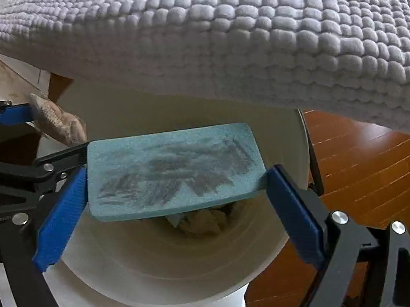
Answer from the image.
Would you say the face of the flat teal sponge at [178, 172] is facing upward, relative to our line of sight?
yes
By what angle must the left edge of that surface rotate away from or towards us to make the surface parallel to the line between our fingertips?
turn it 2° away from us
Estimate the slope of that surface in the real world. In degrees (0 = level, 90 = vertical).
19°
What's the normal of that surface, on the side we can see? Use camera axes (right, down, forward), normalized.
x=0.12, y=-0.39, z=-0.91
